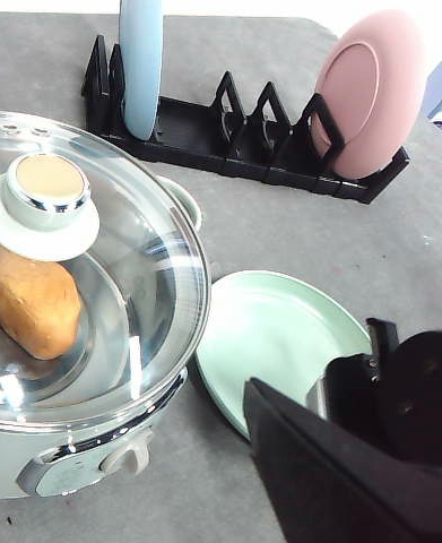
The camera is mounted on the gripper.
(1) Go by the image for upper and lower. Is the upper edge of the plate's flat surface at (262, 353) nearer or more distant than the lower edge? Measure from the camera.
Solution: More distant.
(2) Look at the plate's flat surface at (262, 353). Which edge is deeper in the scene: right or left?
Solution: Right.
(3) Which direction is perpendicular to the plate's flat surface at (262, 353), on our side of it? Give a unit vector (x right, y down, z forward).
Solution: (0.45, -0.60, -0.66)
